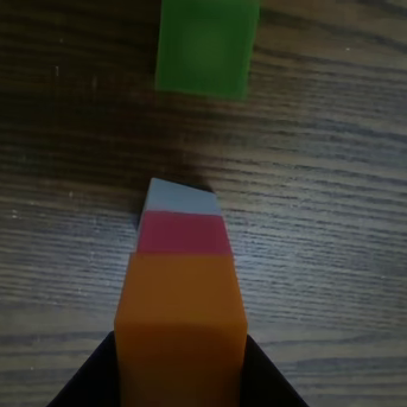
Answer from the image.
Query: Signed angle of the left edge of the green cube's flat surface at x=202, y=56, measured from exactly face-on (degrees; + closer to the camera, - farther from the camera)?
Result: -3
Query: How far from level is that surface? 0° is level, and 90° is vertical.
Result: 7°
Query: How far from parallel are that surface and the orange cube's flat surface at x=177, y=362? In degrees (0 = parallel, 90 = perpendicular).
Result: 9°
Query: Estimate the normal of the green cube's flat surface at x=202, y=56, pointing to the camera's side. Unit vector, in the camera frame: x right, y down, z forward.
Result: (-0.05, 0.37, -0.93)
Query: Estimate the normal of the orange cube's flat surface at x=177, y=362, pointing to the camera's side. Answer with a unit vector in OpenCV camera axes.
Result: (0.07, 0.26, -0.96)
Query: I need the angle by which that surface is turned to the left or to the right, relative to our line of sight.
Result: 0°
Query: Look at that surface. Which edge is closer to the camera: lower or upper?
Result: the upper edge
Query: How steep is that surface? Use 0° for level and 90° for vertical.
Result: 6°
